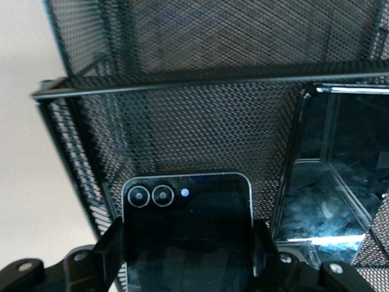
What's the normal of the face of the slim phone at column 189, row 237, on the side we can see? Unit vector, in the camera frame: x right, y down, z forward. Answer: (-0.04, -0.03, -1.00)
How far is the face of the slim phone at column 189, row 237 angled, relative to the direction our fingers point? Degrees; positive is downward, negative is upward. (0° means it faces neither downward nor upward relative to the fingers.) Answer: -10
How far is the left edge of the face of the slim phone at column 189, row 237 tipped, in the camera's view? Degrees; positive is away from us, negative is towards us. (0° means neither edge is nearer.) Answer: 3
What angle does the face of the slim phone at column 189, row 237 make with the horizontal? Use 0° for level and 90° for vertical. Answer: 33°
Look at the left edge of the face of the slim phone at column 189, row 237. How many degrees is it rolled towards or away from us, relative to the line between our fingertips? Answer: 1° towards
